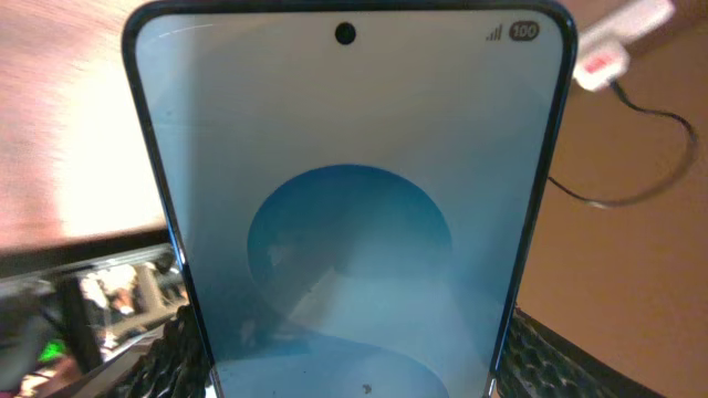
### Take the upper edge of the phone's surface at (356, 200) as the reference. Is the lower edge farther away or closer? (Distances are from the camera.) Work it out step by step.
Normal (right, down, forward): x=-0.01, y=0.42, z=-0.91
Result: farther away

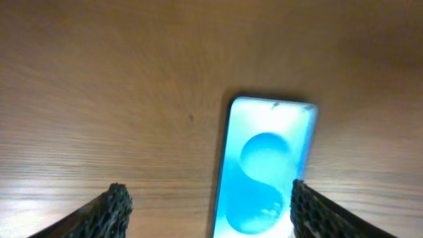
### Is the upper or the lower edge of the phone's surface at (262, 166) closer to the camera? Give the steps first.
Normal (right, down, forward): x=0.08, y=0.23, z=-0.97
Result: upper

